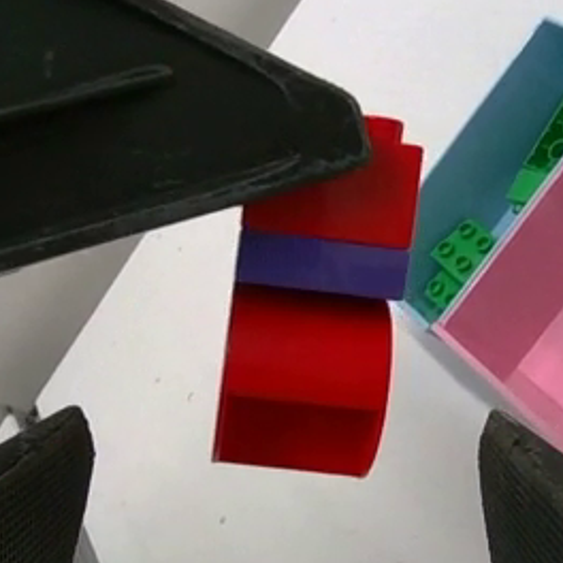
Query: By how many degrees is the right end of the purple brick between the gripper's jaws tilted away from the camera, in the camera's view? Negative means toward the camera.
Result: 4
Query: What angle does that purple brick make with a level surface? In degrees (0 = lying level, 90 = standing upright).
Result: 49 deg
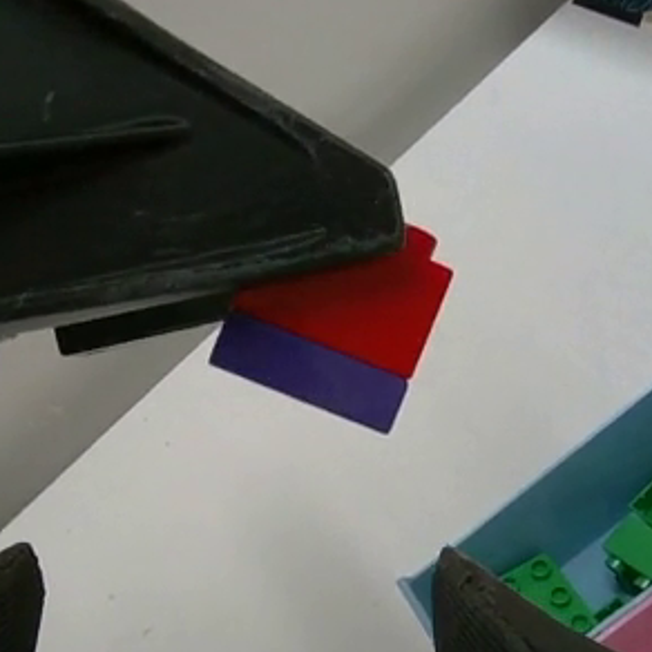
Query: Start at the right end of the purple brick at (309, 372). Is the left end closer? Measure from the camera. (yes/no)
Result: yes
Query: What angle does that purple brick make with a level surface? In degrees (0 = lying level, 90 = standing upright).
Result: 53 deg
